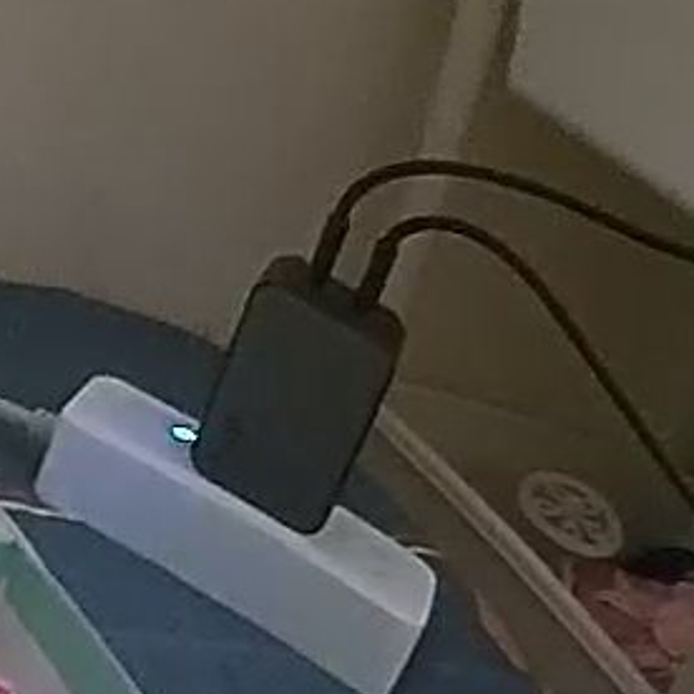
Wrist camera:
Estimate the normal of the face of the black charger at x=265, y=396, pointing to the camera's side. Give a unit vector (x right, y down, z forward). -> [-0.15, 0.26, -0.96]
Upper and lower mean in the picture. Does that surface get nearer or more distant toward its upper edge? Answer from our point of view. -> nearer
